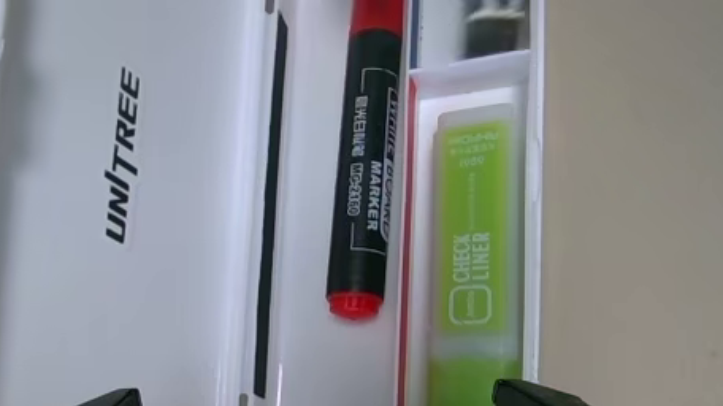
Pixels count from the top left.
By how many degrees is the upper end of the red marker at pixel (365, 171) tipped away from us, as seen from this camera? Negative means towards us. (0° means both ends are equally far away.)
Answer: 26
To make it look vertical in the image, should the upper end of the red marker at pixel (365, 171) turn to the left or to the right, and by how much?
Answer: Turn it 5 degrees left
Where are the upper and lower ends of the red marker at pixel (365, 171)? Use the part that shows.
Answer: (381, 0) and (350, 319)
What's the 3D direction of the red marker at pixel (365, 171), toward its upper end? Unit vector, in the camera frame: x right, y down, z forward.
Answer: (0.07, -0.92, 0.38)
